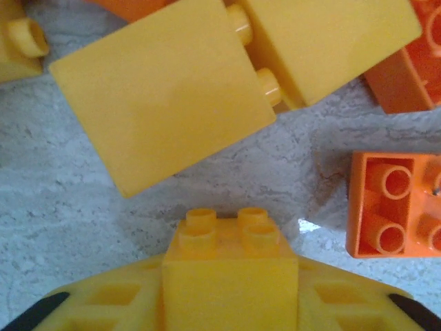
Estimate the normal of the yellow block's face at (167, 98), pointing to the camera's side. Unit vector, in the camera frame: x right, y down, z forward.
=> x=0.08, y=0.13, z=-0.99
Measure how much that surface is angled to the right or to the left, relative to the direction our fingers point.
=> 6 degrees right
